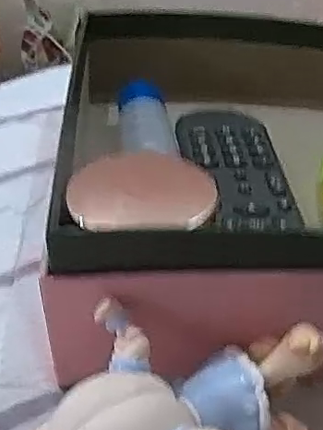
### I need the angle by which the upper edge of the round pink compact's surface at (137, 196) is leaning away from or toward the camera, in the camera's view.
55 degrees away

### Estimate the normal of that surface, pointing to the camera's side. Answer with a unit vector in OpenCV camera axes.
x=0.02, y=-0.80, z=-0.60

